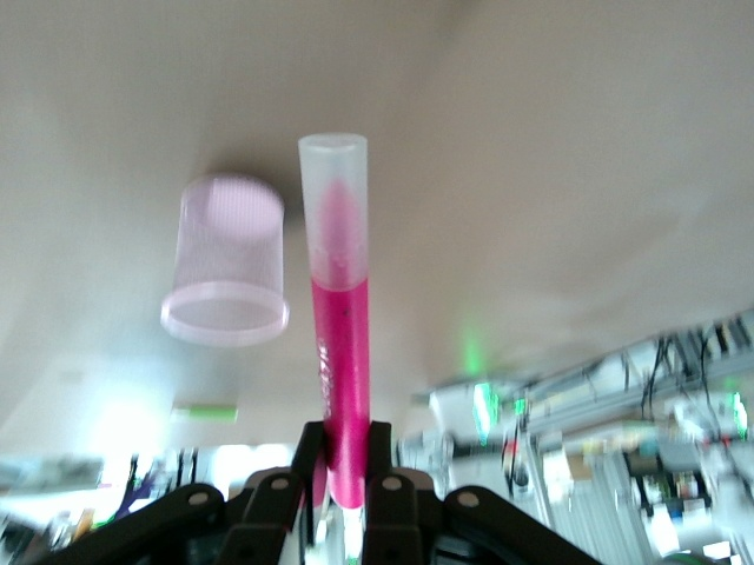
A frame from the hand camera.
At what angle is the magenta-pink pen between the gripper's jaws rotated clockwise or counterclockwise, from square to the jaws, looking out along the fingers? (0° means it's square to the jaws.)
0 deg
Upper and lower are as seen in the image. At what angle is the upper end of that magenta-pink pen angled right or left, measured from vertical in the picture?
left by 3 deg
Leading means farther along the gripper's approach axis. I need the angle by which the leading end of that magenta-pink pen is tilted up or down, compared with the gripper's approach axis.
down by 66 deg
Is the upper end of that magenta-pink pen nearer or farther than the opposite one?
nearer
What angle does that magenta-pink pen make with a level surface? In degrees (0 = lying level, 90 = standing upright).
32 deg
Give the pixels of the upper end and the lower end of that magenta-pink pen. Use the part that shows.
(332, 133) and (352, 508)
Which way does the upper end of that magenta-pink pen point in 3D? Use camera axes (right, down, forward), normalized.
(0.00, -0.87, -0.50)
